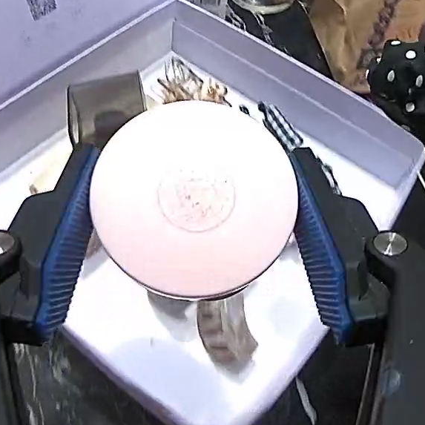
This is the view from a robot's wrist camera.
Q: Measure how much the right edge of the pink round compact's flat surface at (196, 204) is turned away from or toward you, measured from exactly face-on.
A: Away from me by 2°.
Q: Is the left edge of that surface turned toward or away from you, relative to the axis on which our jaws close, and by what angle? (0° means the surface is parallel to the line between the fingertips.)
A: 0°.
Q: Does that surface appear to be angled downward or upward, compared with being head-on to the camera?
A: Upward.
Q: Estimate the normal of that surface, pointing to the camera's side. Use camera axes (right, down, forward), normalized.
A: (0.06, -0.25, -0.97)
